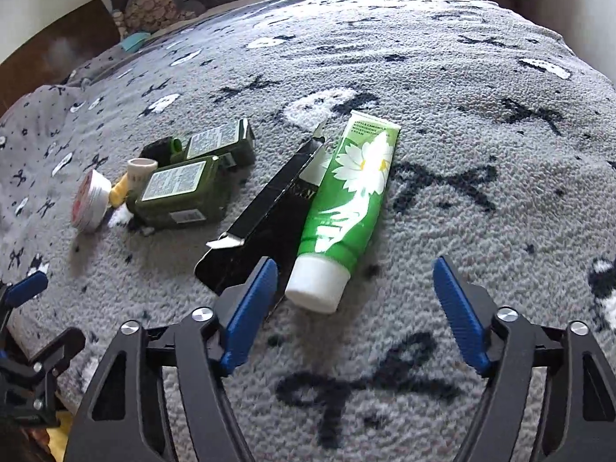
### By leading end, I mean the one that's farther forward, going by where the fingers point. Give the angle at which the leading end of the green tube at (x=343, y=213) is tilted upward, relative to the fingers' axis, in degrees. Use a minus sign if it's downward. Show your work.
Ends: upper (x=378, y=117); lower (x=309, y=309)
Axis, lower to upper (right, down, forward): [0.35, -0.78, 0.53]
Fingers: [0.15, -0.39, 0.91]
Result: 31

